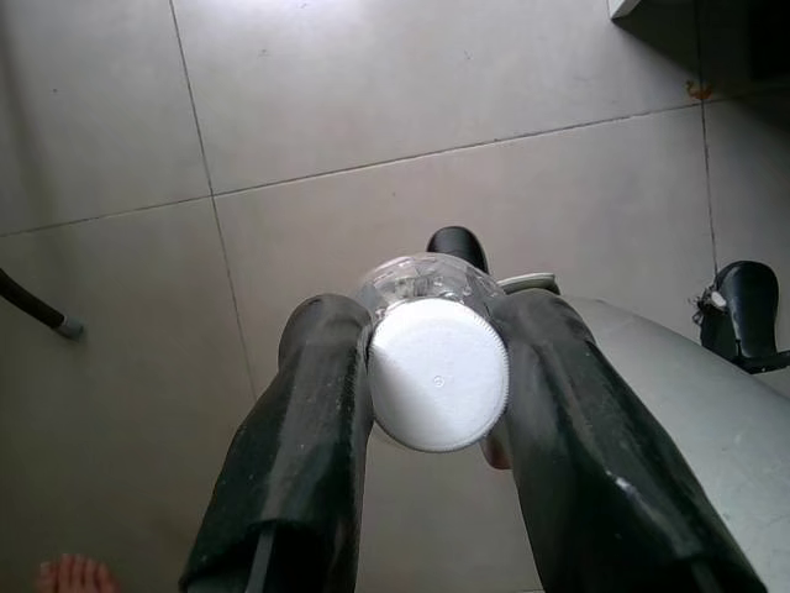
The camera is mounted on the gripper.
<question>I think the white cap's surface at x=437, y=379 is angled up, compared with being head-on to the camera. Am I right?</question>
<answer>no</answer>
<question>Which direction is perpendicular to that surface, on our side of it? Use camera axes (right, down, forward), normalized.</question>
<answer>x=-0.08, y=0.10, z=-0.99</answer>
